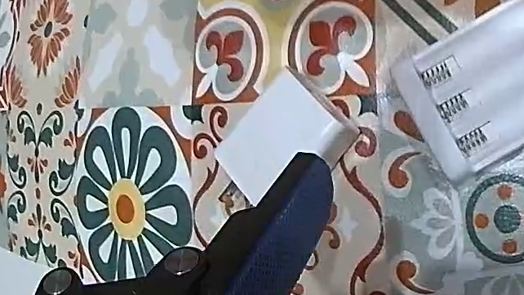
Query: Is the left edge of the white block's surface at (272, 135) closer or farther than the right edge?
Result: Farther.
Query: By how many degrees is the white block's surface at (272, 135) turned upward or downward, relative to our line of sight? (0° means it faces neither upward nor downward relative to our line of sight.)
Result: 7° up.
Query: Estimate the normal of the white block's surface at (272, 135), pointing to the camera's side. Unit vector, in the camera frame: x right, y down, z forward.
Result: [-0.50, -0.09, -0.86]
